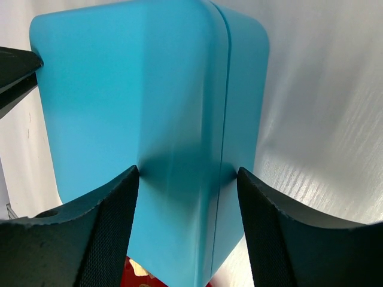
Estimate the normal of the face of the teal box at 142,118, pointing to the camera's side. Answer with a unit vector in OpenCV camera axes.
[-0.60, 0.24, -0.76]
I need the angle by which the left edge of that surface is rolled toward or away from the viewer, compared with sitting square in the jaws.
37° away from the viewer
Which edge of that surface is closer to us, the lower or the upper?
the upper edge
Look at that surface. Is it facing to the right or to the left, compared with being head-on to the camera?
to the left
